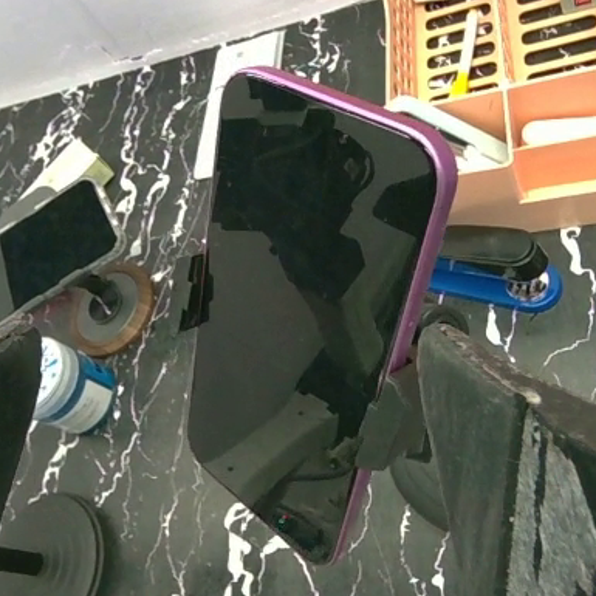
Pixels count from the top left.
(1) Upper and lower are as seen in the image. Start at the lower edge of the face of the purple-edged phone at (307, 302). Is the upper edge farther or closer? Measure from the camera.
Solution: closer
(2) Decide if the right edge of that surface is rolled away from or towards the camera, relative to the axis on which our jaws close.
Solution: towards the camera
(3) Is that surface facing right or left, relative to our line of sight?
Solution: left
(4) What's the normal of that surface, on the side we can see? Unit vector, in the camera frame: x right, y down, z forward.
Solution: (-0.65, 0.31, -0.69)
